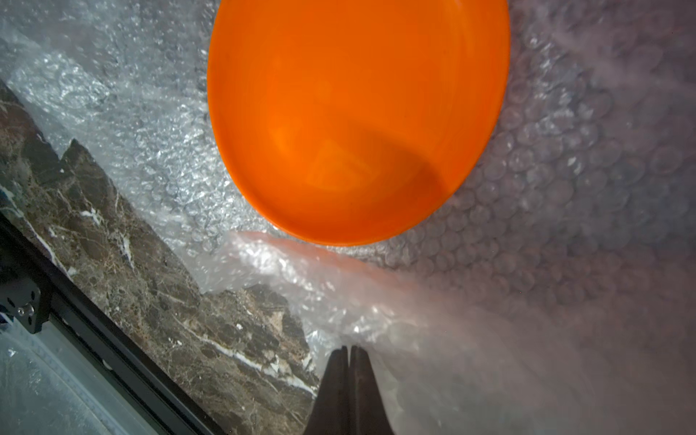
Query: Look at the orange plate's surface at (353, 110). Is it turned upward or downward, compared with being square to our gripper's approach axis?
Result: Up.
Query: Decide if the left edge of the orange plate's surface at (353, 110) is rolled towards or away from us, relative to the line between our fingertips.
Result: Away.
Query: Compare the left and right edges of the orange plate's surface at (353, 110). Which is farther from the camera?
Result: Left.
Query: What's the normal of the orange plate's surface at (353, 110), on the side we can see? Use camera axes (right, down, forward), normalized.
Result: x=-0.19, y=0.20, z=-0.96
